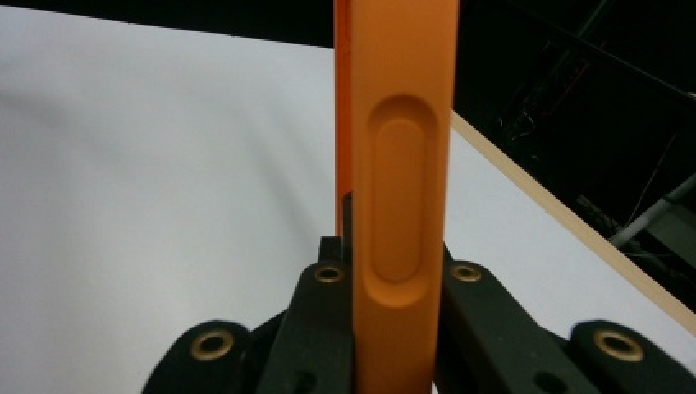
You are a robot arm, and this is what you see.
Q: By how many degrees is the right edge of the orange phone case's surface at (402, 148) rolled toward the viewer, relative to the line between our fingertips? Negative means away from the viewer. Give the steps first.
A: Normal (right, down, forward): (-0.02, 0.34, -0.94)
Line between the fingertips: (1.00, 0.01, 0.01)
Result: 2
